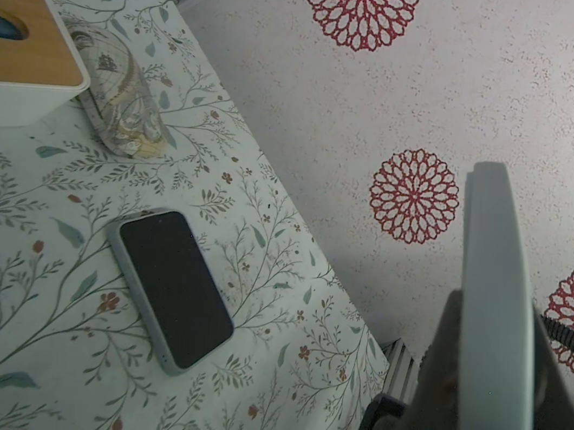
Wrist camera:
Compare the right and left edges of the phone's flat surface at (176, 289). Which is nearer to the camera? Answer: the left edge
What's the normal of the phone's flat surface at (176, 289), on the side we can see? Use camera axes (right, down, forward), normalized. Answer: (0.72, -0.42, -0.55)
